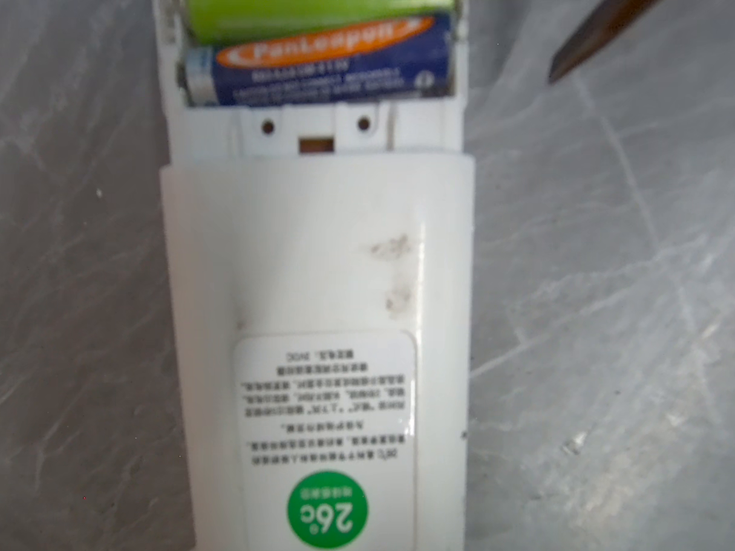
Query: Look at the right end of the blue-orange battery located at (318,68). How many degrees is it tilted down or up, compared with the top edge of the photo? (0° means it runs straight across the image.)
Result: Up by 7°
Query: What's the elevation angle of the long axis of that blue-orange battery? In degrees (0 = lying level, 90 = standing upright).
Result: 11°
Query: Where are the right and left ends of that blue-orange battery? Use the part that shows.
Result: (451,52) and (186,84)
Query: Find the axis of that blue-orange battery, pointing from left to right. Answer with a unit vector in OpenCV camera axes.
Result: (1.00, -0.08, 0.03)
